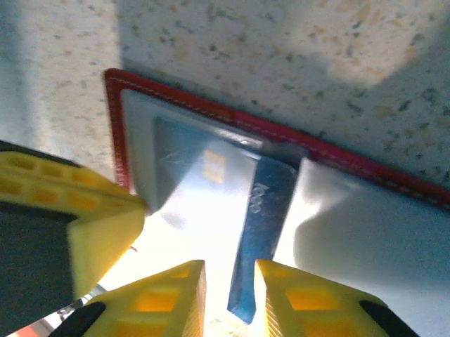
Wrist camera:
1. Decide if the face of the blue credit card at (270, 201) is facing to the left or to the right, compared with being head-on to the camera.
Left
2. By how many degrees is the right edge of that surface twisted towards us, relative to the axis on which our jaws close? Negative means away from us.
25
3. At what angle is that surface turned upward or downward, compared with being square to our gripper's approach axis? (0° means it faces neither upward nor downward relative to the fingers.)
0 degrees
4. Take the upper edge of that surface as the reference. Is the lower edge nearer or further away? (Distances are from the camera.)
Further away
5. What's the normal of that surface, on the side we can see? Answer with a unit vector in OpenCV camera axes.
[-0.42, 0.41, -0.81]
